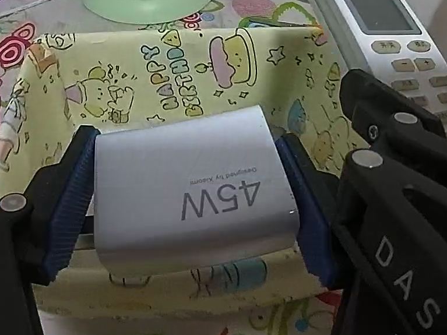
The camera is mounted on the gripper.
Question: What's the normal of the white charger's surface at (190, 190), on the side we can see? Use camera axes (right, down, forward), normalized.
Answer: [-0.03, -0.48, -0.87]

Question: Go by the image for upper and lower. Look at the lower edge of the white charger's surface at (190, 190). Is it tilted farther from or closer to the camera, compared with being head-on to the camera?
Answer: closer to the camera

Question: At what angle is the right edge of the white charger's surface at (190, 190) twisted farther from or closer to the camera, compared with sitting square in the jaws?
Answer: 7° closer to the camera

